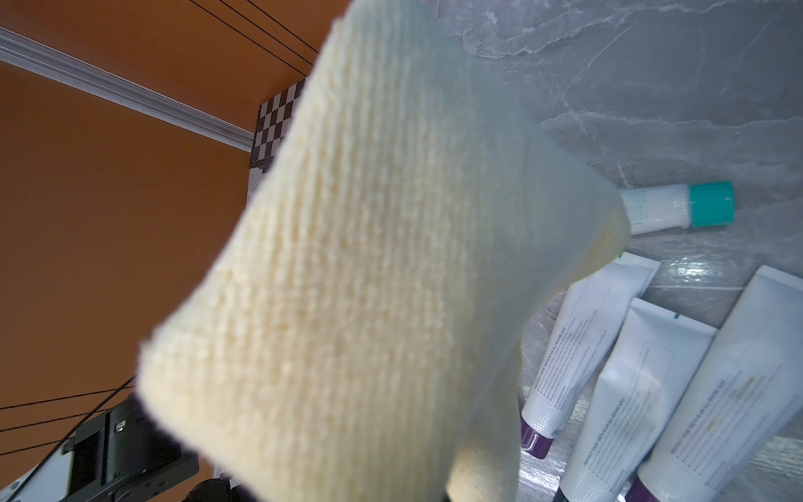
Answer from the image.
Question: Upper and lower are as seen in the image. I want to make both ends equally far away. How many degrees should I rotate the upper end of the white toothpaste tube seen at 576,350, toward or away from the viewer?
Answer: turn it 5 deg away from the viewer

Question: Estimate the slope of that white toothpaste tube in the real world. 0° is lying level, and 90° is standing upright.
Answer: 6 deg

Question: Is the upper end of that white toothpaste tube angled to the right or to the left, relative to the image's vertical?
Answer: right

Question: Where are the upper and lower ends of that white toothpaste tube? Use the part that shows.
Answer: 627,250 and 525,450

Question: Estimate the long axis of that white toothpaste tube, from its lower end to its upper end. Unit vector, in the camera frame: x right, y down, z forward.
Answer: (0.43, -0.90, -0.08)

